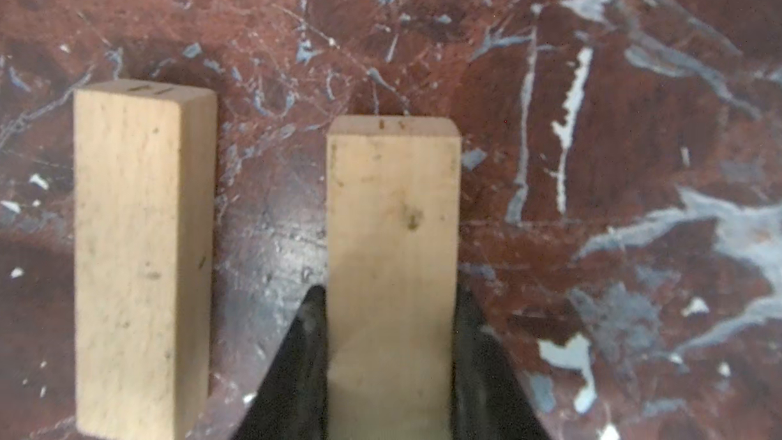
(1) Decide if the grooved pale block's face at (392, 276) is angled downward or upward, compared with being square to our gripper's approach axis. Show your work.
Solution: Normal (right, down, forward): (0.02, 0.41, -0.91)
Fingers: (-0.02, -0.72, 0.70)
Result: Up
